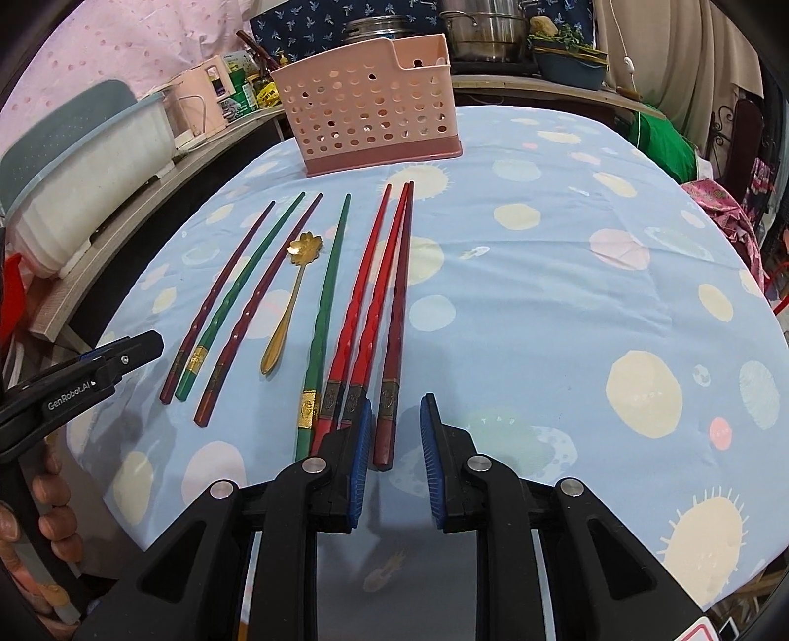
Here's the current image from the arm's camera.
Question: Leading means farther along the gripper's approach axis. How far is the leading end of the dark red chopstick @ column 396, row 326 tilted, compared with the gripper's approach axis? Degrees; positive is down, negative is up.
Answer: -38

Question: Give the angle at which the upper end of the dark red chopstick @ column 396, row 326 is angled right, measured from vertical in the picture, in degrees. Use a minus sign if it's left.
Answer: 6

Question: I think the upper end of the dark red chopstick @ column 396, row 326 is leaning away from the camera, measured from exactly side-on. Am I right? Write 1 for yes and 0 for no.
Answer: 1

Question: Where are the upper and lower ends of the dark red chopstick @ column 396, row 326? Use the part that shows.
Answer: column 411, row 182 and column 381, row 471

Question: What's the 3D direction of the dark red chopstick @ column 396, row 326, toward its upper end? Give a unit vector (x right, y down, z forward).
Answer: (0.09, -0.77, 0.63)

